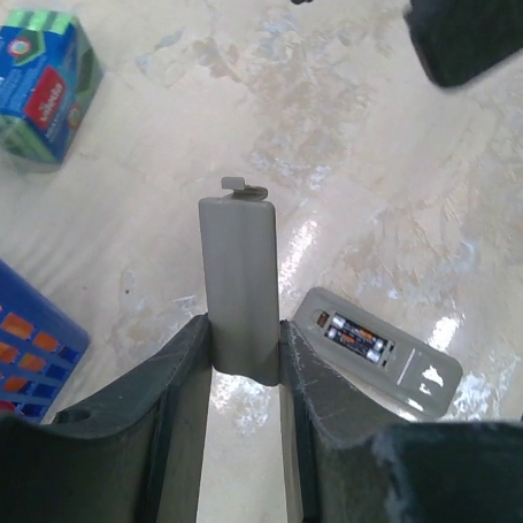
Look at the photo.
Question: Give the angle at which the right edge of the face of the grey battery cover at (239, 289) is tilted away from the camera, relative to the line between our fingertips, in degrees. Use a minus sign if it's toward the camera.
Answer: -25

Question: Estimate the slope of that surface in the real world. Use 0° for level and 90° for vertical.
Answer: 44°

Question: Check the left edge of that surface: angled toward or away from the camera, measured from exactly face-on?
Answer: away

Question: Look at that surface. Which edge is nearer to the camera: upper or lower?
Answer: the upper edge

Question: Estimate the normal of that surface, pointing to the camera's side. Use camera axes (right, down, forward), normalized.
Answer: (-0.42, 0.30, -0.86)

